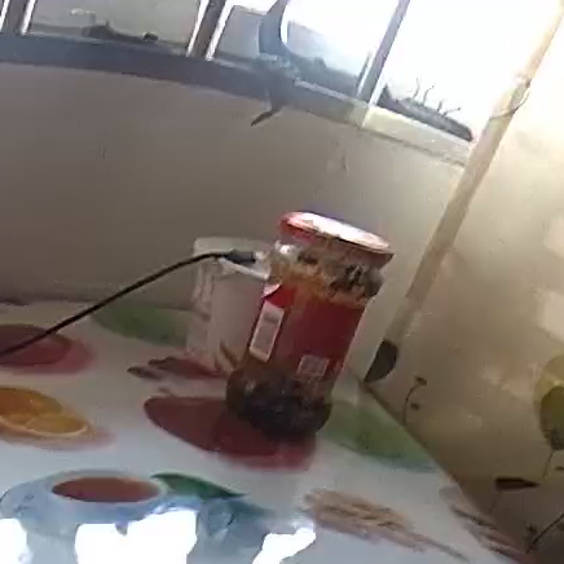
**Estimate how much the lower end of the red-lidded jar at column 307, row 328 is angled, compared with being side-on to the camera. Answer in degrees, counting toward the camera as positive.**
-14

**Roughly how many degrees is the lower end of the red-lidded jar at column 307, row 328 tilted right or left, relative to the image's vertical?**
19 deg left.

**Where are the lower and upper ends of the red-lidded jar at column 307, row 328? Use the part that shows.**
column 271, row 435 and column 344, row 222

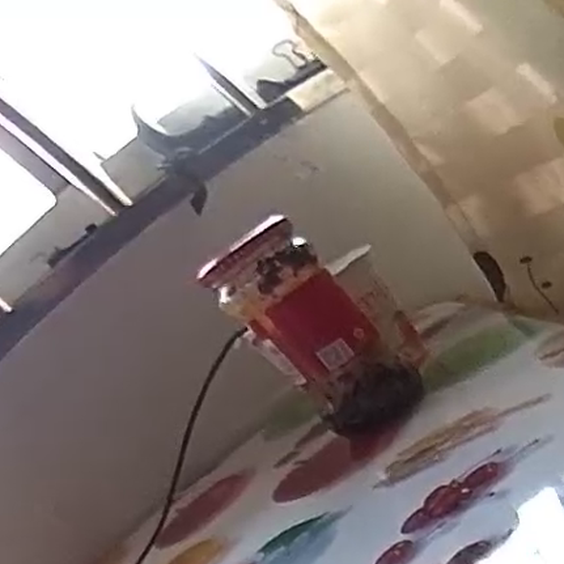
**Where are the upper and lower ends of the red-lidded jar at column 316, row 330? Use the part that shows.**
column 234, row 242 and column 392, row 422

